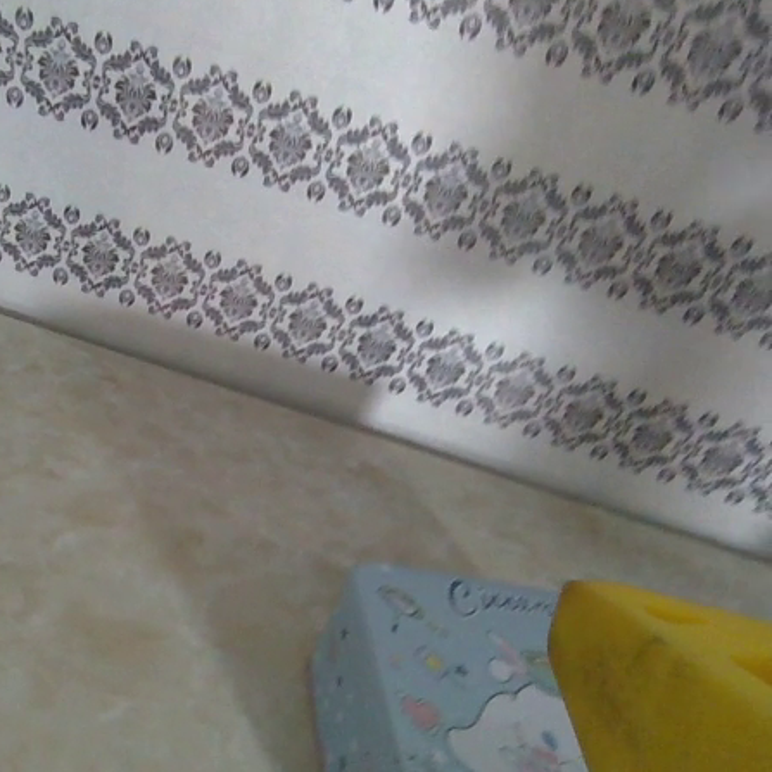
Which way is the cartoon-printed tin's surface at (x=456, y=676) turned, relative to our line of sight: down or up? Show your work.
Normal (right, down, forward): [0.38, -0.80, -0.46]
Result: up
